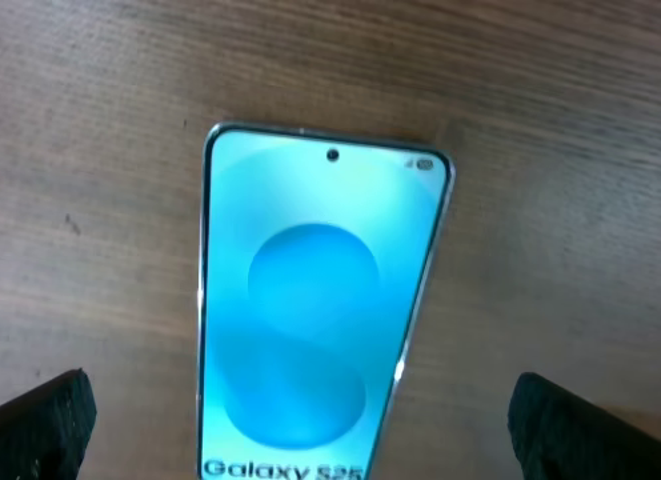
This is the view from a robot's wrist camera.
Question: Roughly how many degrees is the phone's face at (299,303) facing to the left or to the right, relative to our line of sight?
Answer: Right by 1 degree

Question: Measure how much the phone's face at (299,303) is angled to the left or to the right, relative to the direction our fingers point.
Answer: Right by 2 degrees

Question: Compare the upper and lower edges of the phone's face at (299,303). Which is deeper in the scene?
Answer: Lower

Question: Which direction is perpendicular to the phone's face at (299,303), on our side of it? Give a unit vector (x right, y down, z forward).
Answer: [0.08, 0.40, -0.91]

